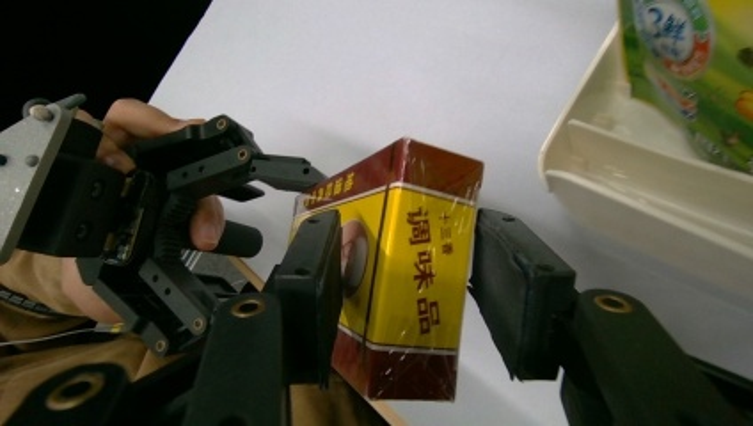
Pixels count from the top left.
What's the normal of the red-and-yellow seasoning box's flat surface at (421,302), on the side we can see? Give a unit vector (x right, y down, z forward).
[0.24, -0.06, -0.97]
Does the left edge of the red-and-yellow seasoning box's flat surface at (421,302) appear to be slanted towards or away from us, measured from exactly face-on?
towards
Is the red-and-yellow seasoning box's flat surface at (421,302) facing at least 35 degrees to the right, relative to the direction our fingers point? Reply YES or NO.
NO
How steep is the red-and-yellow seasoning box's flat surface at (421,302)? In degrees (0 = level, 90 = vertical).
46 degrees
